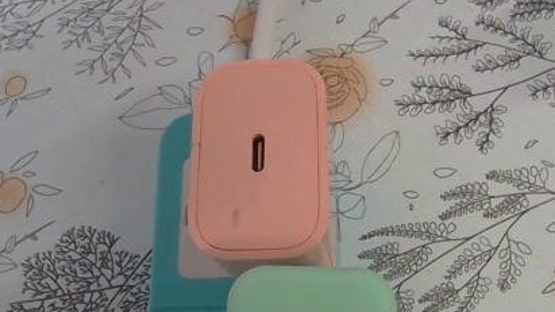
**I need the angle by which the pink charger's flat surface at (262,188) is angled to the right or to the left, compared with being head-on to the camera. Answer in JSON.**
{"direction": "left", "degrees": 8}

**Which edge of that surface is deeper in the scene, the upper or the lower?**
the upper edge

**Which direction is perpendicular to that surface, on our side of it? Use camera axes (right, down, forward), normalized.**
x=-0.11, y=-0.36, z=-0.93

